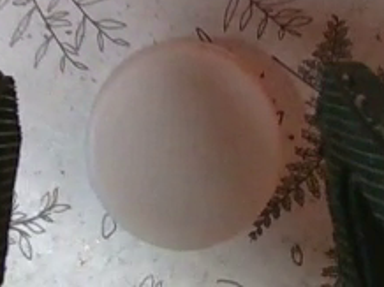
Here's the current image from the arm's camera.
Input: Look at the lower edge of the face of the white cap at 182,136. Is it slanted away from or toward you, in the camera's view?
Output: away from me
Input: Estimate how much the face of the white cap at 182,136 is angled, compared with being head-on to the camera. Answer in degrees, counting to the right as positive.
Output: -2
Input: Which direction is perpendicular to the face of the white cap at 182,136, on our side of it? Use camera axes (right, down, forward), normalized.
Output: (-0.02, 0.17, -0.98)
